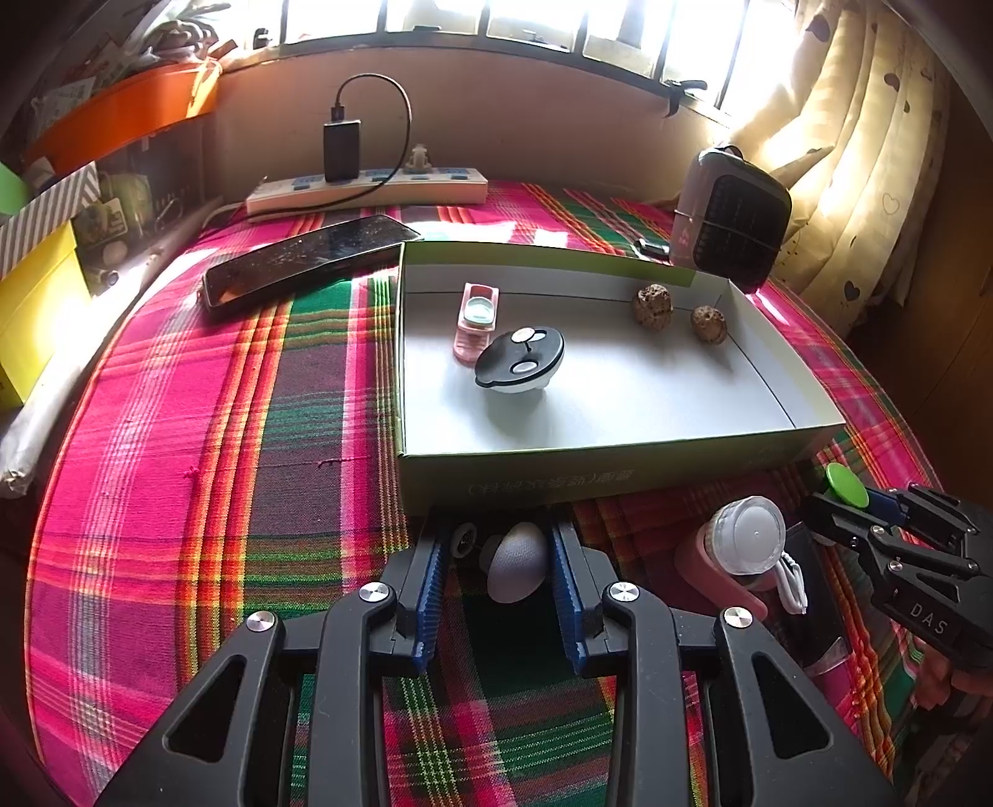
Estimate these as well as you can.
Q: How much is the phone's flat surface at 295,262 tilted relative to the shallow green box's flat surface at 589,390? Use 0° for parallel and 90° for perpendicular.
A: 1°
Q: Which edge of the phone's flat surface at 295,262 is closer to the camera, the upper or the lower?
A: lower
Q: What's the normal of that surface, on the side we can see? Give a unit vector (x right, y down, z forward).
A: x=0.13, y=-0.68, z=-0.72
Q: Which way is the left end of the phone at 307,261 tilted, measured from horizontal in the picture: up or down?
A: down
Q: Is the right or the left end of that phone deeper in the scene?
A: right
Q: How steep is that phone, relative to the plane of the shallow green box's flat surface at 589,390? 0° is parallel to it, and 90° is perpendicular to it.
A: 1°
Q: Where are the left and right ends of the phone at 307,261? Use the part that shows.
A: 199,303 and 419,232
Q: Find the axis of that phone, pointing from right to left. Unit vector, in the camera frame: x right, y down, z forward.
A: x=-0.75, y=0.40, z=-0.53
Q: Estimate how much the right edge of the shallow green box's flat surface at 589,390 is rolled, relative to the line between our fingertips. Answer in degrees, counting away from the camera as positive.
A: 8
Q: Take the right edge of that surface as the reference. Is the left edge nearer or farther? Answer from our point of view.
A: nearer
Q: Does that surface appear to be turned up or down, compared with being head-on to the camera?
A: up
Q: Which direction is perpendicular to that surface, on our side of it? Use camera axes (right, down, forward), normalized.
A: x=0.15, y=-0.66, z=-0.73
